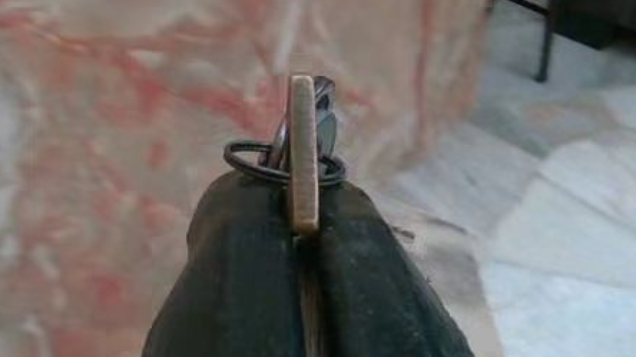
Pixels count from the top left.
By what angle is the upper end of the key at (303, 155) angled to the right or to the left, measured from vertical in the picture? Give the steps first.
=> Ends: upper (301, 75); lower (304, 235)
Result: 1 degree to the left
